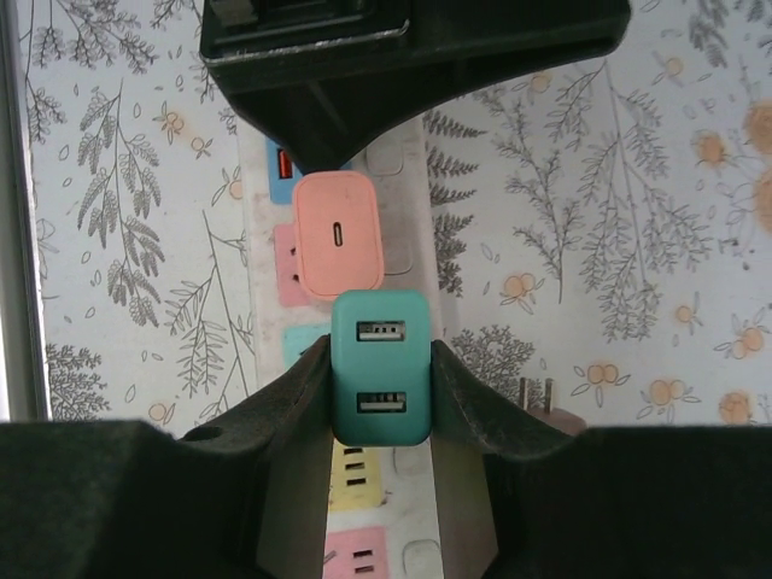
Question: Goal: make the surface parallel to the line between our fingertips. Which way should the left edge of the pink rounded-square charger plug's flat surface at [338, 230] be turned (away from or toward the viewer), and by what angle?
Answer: turn it 7 deg away from the viewer

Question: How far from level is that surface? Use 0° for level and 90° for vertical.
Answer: 3 deg

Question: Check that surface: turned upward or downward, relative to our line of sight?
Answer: upward

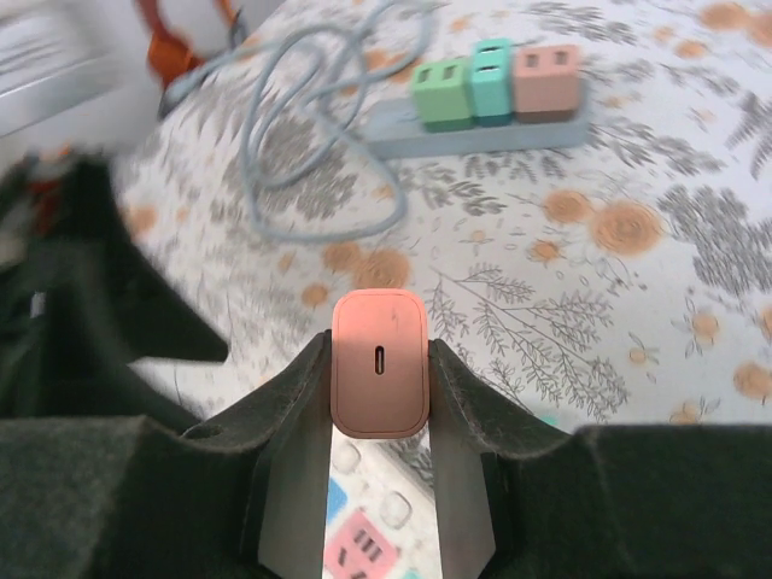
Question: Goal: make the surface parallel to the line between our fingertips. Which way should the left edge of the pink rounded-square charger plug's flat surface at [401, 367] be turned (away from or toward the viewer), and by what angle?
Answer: turn it 3 deg toward the viewer

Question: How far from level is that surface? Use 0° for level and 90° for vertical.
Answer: 20 deg

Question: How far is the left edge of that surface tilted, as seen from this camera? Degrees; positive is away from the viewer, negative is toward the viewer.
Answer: 1

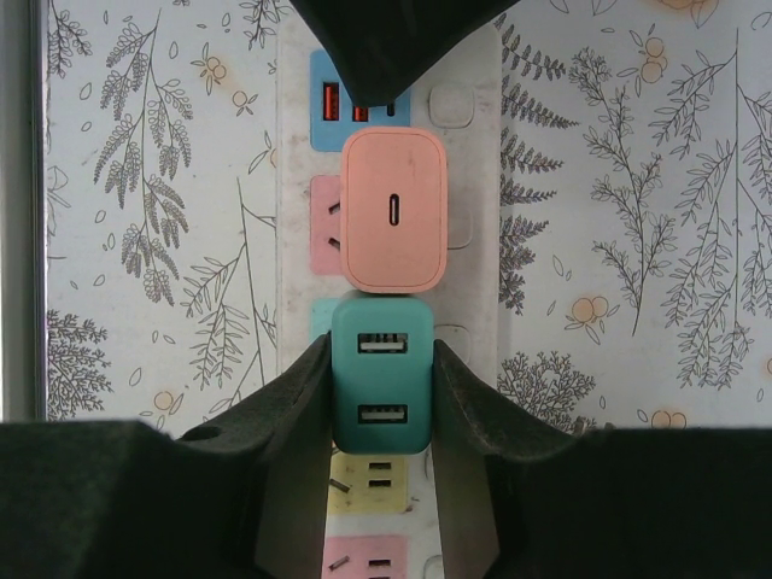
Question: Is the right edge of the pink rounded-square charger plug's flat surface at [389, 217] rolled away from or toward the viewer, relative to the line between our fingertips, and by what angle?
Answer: 4 deg away from the viewer

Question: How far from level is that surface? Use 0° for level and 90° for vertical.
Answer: 2 deg

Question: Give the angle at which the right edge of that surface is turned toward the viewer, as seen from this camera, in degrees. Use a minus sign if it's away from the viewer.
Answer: -4

